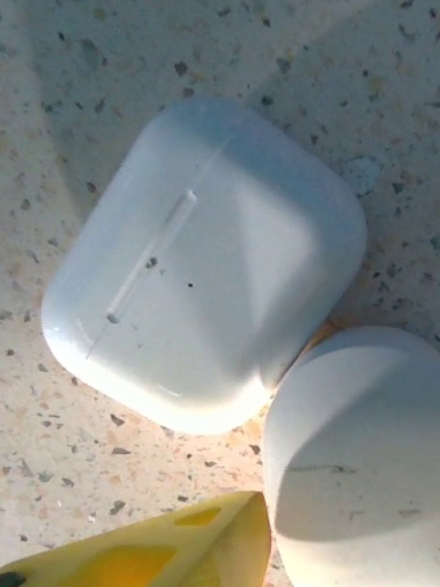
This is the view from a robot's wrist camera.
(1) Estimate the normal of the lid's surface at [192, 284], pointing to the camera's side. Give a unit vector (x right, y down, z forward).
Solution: [-0.23, 0.25, -0.94]
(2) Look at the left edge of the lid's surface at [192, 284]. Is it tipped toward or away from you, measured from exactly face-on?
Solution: away
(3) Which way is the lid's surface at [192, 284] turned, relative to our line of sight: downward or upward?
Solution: down
